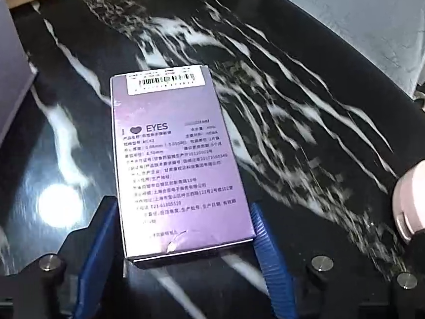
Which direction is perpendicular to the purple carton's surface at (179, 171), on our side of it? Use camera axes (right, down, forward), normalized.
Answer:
(0.11, -0.44, -0.89)
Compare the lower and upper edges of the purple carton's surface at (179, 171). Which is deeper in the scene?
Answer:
upper
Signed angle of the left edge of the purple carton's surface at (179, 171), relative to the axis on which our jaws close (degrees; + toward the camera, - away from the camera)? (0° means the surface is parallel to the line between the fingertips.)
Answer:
1
